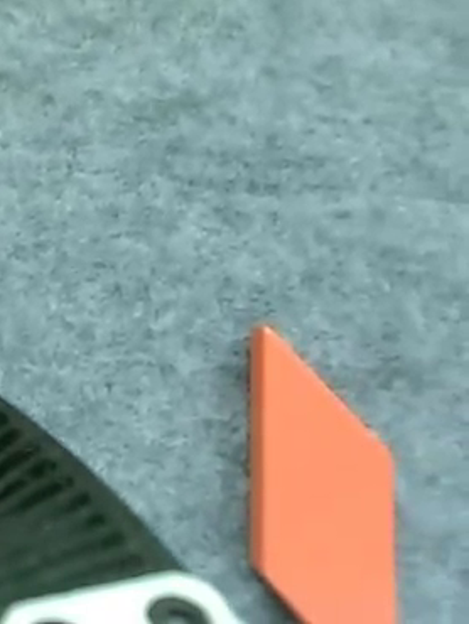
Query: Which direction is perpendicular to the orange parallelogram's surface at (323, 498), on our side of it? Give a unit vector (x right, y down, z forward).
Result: (0.31, -0.10, -0.94)
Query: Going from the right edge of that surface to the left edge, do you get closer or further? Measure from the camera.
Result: closer
